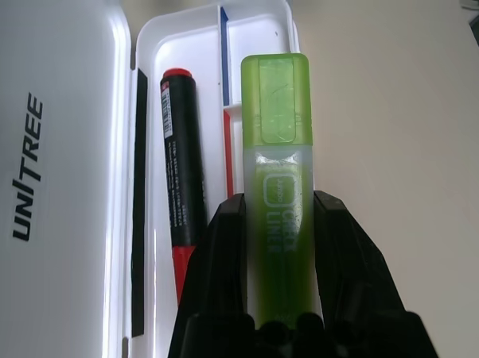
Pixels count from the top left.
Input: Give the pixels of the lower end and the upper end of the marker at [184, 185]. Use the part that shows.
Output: [186, 300] and [182, 68]
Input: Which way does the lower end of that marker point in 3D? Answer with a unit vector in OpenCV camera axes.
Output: x=0.06, y=0.96, z=-0.28
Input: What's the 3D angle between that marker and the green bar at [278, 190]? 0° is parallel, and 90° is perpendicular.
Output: 13 deg
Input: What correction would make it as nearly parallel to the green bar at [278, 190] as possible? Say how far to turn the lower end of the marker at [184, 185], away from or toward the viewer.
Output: Turn it 13 deg away from the viewer
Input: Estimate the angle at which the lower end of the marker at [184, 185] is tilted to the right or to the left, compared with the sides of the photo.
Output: 1 deg to the right
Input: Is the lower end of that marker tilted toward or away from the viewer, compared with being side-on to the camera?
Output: Toward the viewer
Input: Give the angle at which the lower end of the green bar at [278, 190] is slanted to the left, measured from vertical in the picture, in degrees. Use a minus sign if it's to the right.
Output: -1
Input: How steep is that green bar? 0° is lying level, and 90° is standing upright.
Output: 12 deg
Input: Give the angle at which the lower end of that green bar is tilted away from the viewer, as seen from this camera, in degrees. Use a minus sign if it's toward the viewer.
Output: -1
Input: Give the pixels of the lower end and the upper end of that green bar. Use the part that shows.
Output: [281, 327] and [274, 53]
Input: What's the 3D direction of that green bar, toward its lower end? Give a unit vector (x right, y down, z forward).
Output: x=0.02, y=1.00, z=-0.06
